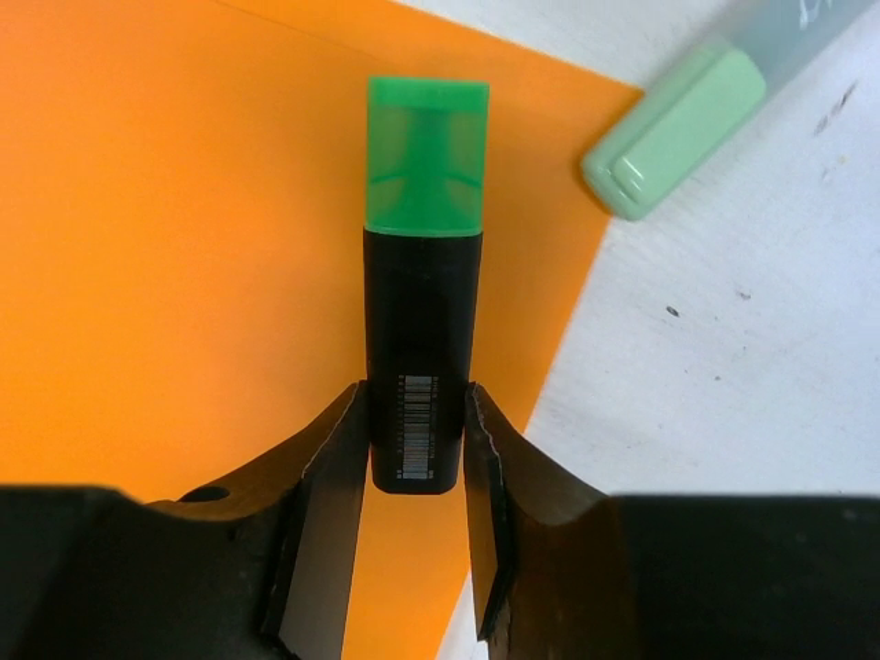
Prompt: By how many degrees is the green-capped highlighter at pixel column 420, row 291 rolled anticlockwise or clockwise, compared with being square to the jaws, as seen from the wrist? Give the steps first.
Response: Ends: upper column 431, row 79; lower column 410, row 492
Axis, lower to upper (right, down, forward): (0.06, -0.91, -0.41)
Fingers: (0.01, -0.77, 0.64)
Result: clockwise by 4°

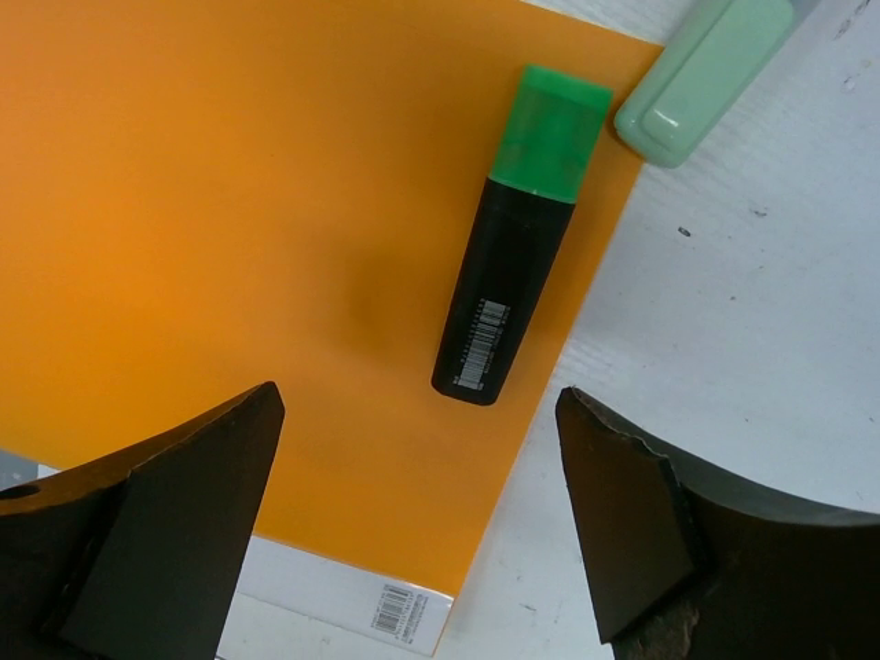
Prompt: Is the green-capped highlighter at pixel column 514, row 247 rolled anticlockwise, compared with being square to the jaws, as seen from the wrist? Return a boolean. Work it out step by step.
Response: Ends: upper column 573, row 77; lower column 460, row 399
Axis, lower to upper (right, down, forward): (0.27, -0.88, -0.40)
Fingers: (0.01, -0.77, 0.64)
Result: false

